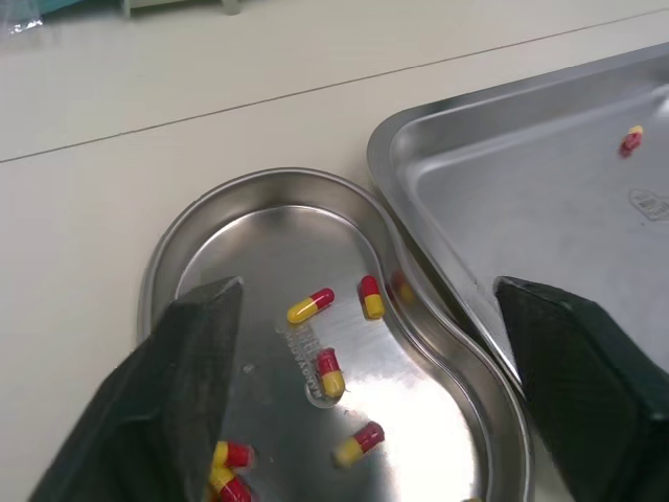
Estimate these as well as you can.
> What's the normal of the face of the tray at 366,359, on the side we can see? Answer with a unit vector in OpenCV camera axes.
x=0.05, y=-0.56, z=-0.83
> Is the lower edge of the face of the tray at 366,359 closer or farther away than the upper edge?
closer
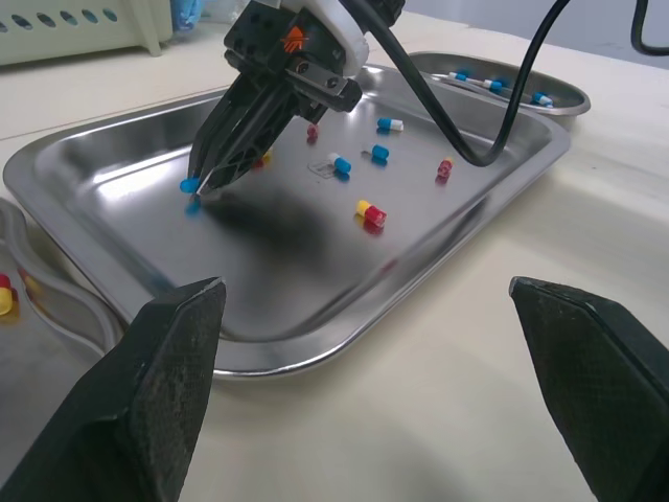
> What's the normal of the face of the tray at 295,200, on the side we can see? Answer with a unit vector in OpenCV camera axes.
x=0.05, y=-0.78, z=-0.63
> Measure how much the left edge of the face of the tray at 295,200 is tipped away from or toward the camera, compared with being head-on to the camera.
0 deg
